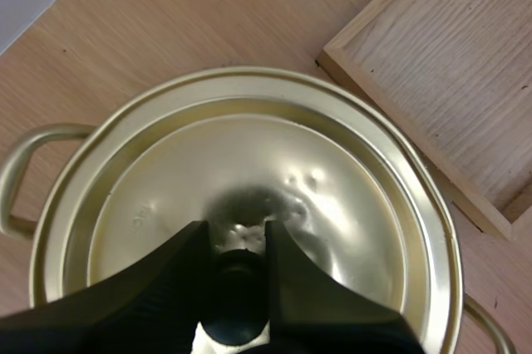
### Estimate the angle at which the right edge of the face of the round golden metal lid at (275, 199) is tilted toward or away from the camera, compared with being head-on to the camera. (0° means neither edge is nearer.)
0 degrees

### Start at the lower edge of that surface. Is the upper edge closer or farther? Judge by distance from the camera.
closer

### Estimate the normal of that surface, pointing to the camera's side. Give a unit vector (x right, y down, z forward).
x=-0.03, y=0.11, z=-0.99

